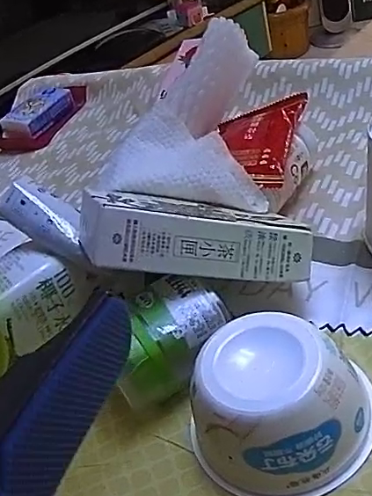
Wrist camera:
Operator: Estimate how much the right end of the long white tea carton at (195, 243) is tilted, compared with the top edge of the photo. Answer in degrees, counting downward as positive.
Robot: 5
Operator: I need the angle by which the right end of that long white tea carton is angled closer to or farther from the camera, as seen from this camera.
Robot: 21° farther
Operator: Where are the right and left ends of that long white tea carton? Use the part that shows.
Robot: (312, 251) and (79, 232)
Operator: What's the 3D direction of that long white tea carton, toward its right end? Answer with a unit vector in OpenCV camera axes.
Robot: (0.94, 0.06, 0.32)
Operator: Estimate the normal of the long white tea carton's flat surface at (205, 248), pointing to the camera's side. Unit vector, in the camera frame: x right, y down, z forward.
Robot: (0.30, 0.17, -0.94)
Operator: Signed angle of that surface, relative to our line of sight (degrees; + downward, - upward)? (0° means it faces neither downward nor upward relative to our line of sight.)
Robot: 10
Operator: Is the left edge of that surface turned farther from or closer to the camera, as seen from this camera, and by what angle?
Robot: 20° closer
